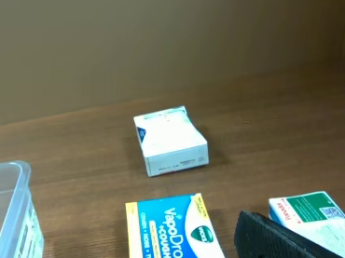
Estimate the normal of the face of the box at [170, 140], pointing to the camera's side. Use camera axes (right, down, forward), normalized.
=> [-0.12, -0.80, -0.58]
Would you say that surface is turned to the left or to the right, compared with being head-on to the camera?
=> Left
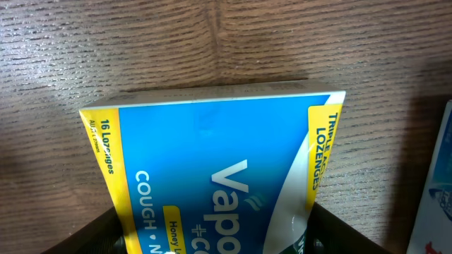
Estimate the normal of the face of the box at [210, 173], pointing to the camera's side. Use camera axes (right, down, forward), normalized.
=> [0.01, 0.30, -0.96]
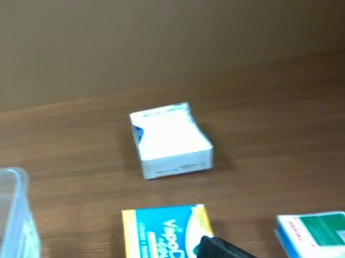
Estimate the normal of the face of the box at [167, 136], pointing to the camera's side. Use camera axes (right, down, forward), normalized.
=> [-0.06, -0.77, -0.63]
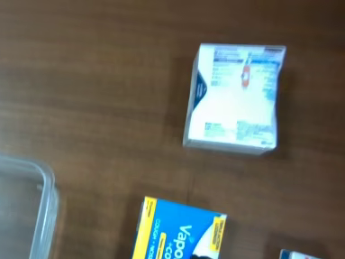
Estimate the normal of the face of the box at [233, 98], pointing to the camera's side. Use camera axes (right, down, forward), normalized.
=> [0.10, -0.25, -0.96]
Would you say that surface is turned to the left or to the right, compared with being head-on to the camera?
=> Right
